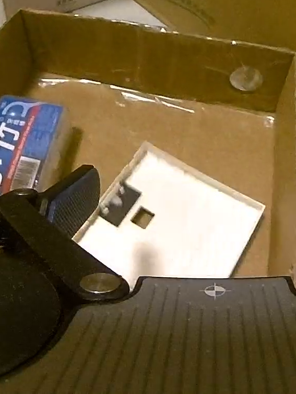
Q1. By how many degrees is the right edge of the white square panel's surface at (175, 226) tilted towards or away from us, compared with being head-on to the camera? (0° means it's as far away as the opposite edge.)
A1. 0°

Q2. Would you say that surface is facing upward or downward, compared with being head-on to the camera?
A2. up

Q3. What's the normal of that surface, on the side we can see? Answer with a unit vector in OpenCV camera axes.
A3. (-0.05, -0.48, -0.87)

